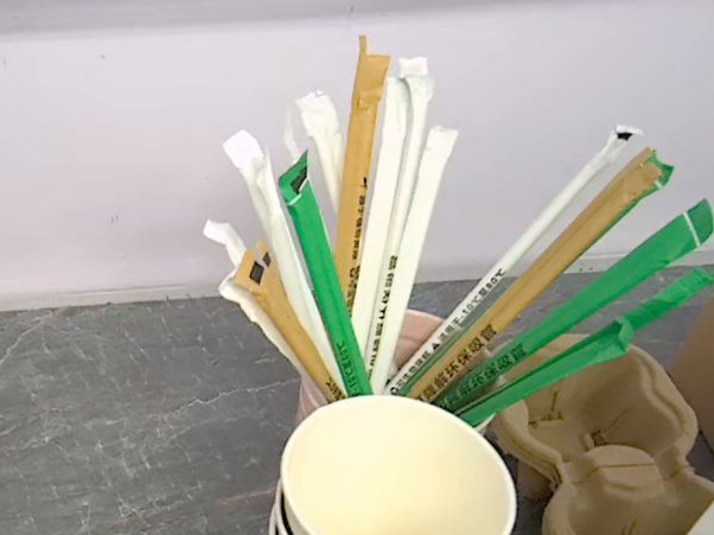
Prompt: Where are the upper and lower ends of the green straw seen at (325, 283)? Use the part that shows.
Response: (288, 161) and (360, 397)

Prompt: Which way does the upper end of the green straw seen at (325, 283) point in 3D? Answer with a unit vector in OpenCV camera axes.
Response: x=-0.26, y=-0.77, z=-0.58

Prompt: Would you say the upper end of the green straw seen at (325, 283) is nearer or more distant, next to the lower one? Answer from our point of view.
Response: Nearer

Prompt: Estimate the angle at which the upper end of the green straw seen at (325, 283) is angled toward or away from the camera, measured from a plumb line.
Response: 4 degrees toward

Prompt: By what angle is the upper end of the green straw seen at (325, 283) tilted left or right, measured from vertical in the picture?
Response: 17 degrees left

